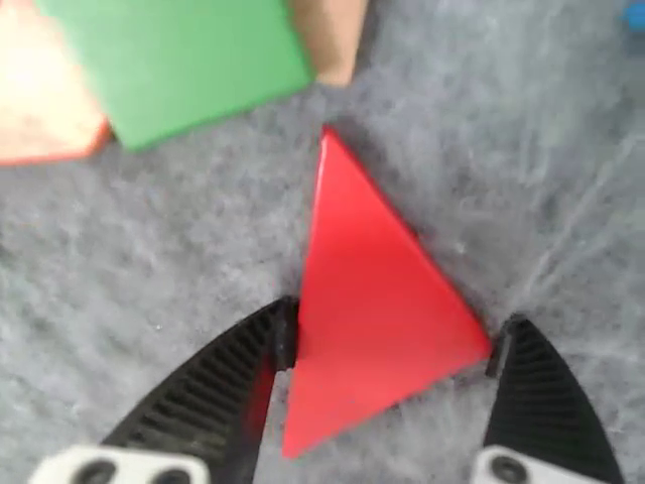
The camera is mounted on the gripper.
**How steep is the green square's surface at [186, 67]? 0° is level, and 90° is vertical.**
1 deg

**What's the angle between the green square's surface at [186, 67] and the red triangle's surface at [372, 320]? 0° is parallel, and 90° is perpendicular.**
1 deg

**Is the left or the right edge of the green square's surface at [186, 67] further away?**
the left edge

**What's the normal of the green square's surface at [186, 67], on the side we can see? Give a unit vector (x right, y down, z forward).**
[-0.07, 0.46, -0.89]

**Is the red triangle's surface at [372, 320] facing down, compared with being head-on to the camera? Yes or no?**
yes

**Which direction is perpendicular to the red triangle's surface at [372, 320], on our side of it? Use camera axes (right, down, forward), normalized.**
[-0.08, 0.44, -0.89]

